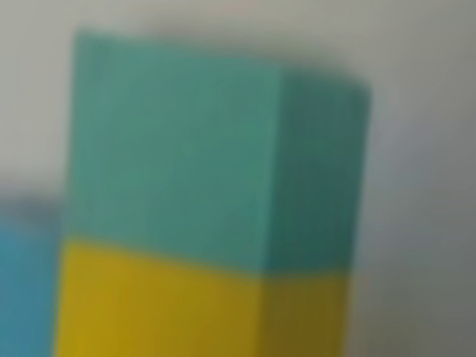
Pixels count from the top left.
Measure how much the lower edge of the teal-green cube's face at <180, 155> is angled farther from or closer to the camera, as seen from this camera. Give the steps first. Normal (right, down, forward): x=-0.44, y=0.05, z=-0.90
Result: 2° farther
